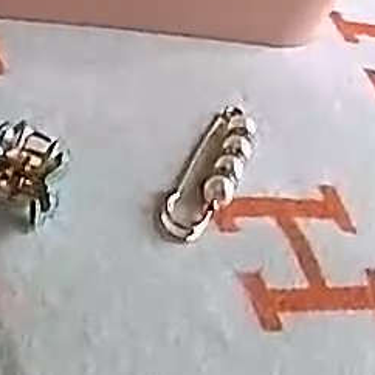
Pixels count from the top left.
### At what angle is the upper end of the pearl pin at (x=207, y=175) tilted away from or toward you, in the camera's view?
45 deg away from me

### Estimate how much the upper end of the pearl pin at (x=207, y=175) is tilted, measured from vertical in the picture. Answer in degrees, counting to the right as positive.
32

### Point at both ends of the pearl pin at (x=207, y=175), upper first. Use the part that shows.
(x=246, y=110) and (x=167, y=240)

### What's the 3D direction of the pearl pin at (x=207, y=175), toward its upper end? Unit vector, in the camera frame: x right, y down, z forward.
[0.40, -0.60, 0.69]

